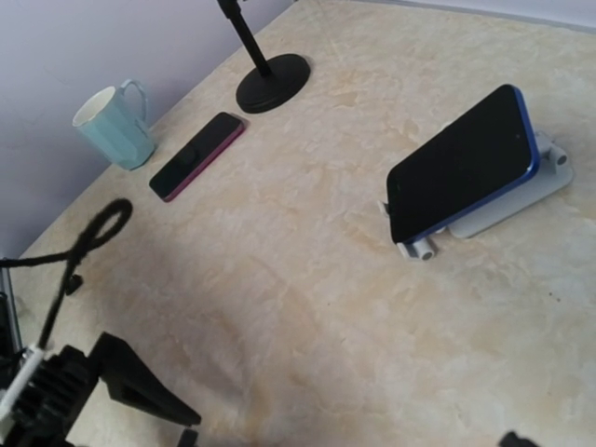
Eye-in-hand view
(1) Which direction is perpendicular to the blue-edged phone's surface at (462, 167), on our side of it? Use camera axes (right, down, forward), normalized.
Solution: x=-0.90, y=-0.19, z=-0.40
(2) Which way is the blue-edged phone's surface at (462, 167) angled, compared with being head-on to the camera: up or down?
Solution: Up
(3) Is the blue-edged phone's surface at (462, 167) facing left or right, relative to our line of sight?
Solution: Left
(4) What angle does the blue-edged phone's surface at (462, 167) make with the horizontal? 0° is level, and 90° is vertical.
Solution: 39°
